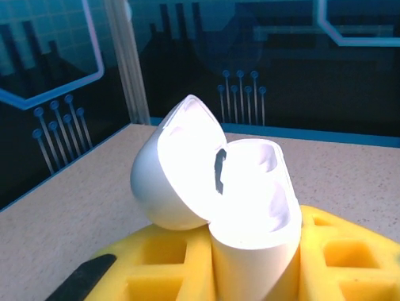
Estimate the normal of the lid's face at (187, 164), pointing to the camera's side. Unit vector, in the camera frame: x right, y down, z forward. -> x=0.78, y=-0.54, z=-0.33
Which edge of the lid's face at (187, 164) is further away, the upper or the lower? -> Upper
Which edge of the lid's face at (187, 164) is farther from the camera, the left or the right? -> Right
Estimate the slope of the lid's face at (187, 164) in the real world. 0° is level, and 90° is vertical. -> 59 degrees
